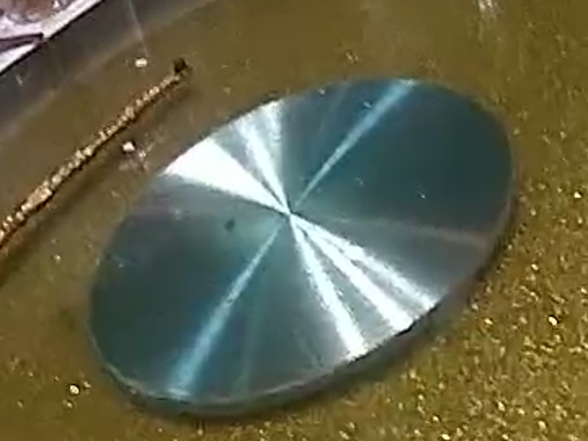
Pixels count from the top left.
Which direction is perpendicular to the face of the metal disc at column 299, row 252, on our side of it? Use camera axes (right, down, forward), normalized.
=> x=-0.33, y=-0.72, z=-0.60
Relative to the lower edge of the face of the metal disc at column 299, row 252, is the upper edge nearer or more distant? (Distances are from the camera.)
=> More distant.
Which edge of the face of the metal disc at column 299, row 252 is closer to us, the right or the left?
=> Right.
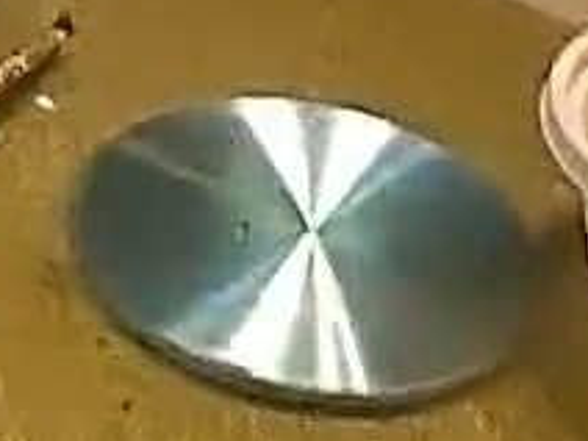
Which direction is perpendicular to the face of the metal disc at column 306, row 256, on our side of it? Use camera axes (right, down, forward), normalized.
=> x=0.21, y=-0.78, z=-0.59
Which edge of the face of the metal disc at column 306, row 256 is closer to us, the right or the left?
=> Left.
